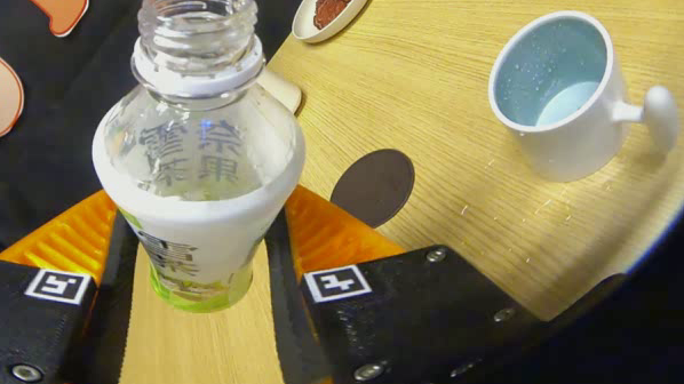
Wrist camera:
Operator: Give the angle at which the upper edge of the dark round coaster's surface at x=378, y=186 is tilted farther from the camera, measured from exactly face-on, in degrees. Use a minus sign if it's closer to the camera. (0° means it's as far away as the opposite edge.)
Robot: 22
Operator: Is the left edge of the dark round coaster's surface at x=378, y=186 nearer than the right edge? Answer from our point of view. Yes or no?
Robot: no
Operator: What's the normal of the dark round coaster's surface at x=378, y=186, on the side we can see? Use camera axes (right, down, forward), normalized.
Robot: (-0.58, -0.32, -0.75)
